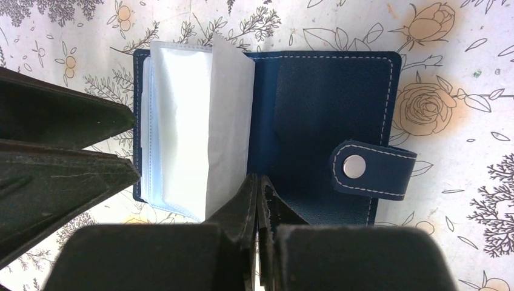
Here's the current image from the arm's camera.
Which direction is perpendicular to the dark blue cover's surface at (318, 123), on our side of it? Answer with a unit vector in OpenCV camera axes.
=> (-0.36, 0.11, -0.93)
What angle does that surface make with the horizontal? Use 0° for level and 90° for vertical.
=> 2°
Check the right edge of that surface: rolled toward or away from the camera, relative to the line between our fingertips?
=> toward the camera
